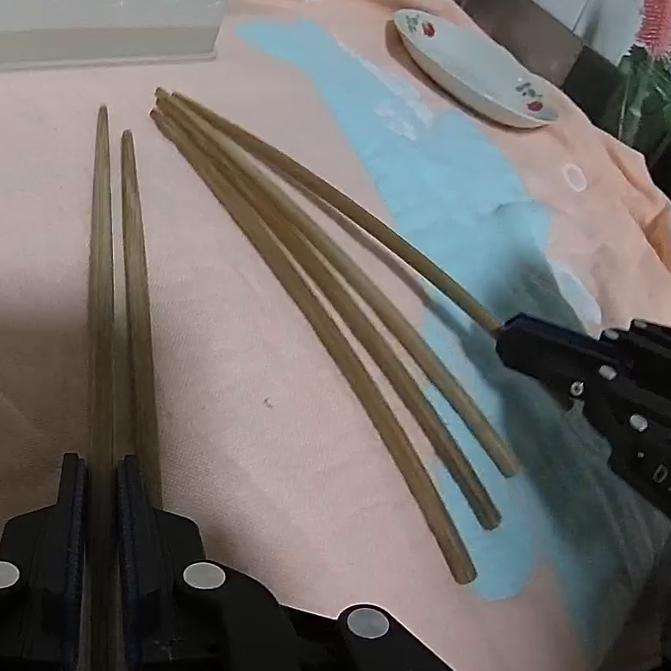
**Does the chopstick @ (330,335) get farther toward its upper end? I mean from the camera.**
Yes

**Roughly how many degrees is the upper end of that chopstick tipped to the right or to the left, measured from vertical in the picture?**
33° left

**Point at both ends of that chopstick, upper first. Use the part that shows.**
(156,107) and (469,582)

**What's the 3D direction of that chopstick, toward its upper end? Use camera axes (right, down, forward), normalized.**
(-0.55, -0.80, 0.26)

